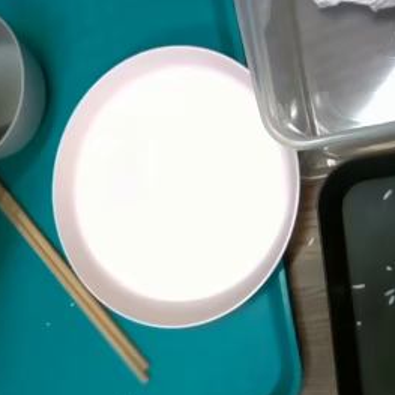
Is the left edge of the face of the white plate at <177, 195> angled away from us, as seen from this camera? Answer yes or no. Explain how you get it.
Normal (right, down, forward): (-0.35, -0.05, -0.94)
Result: Yes.
